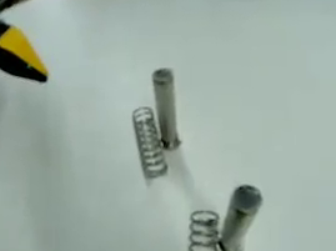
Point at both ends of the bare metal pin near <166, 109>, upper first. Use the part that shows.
<162, 68> and <170, 149>
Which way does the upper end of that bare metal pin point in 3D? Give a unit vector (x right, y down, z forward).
x=-0.08, y=-0.68, z=-0.73
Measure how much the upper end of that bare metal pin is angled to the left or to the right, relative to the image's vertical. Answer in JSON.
{"direction": "left", "degrees": 6}
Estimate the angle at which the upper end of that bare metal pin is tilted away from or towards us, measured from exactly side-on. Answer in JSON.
{"direction": "towards", "degrees": 44}
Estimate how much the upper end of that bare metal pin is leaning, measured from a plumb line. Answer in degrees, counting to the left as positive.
0
